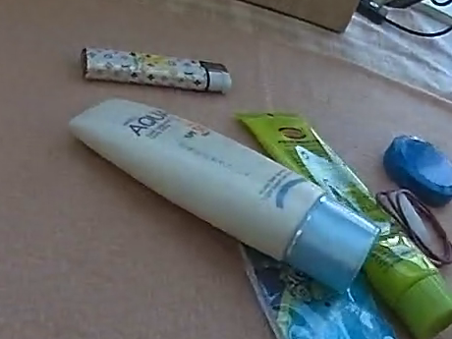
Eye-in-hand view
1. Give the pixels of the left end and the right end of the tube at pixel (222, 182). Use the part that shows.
(79, 105) and (362, 266)
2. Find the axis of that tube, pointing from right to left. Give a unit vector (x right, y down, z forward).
[-0.83, -0.48, 0.29]
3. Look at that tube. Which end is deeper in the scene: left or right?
the left end
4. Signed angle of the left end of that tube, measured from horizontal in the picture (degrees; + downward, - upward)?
-30
